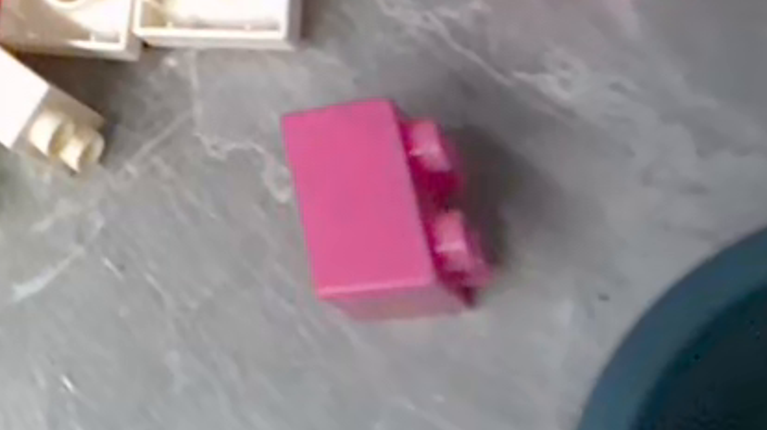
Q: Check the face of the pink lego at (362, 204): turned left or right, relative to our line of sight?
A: Left.
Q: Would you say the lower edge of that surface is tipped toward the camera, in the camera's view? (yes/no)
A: Yes.
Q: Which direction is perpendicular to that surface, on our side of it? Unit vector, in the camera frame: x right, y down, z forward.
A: x=-0.21, y=-0.16, z=-0.97
